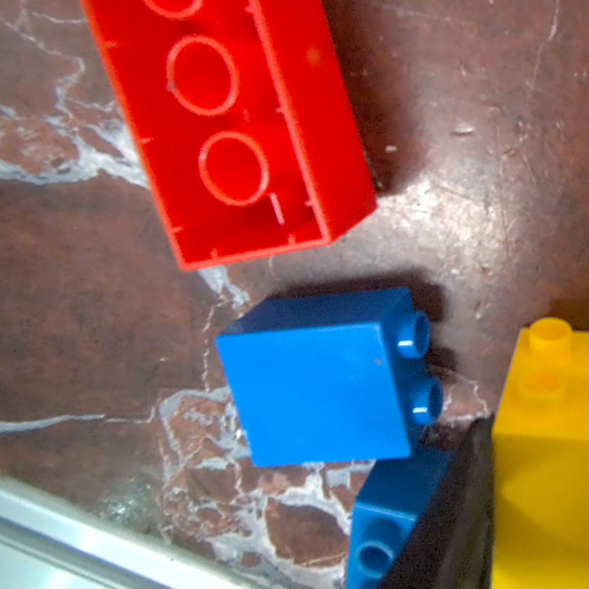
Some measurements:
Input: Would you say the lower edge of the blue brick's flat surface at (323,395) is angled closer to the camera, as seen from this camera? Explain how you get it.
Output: Normal (right, down, forward): x=-0.52, y=0.43, z=-0.74
Result: Nope
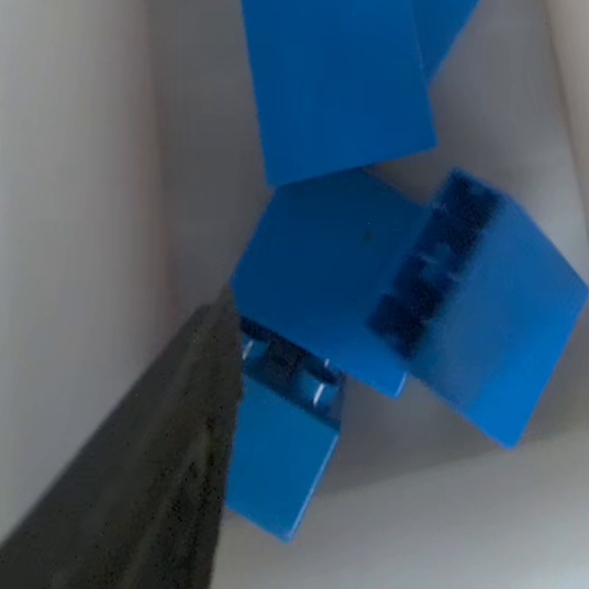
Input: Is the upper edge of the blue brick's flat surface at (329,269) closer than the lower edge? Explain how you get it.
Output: Normal (right, down, forward): x=-0.12, y=0.20, z=-0.97
Result: Yep
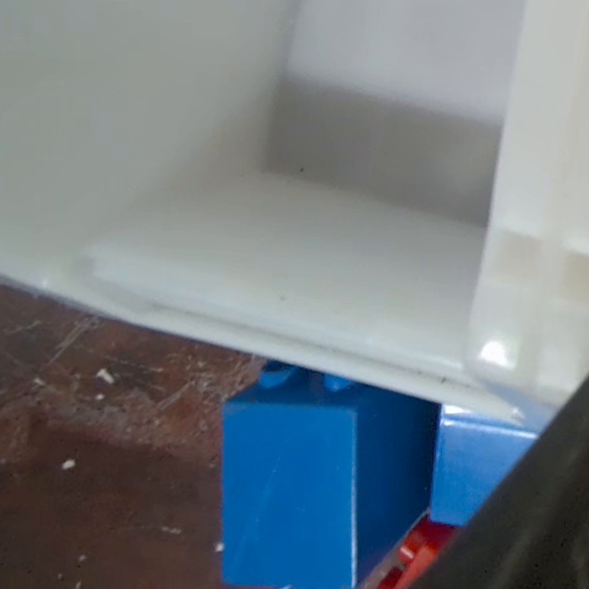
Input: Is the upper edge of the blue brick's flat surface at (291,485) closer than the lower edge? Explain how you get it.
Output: Normal (right, down, forward): x=-0.62, y=0.33, z=-0.71
Result: Yep
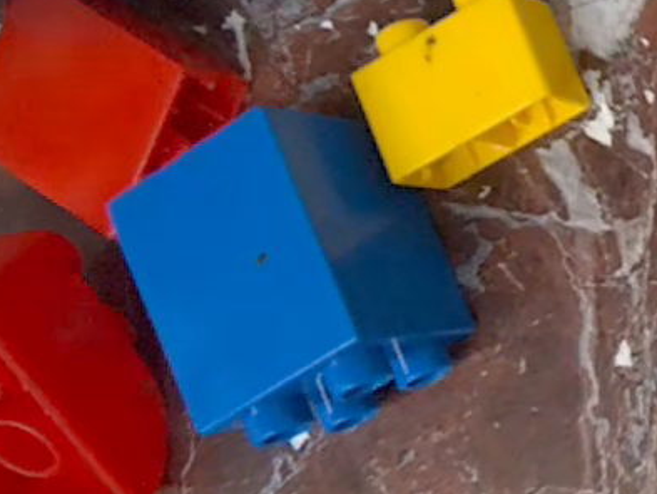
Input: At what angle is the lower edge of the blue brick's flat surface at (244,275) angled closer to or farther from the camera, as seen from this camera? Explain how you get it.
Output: Normal (right, down, forward): x=-0.64, y=0.00, z=-0.77
Result: 1° farther
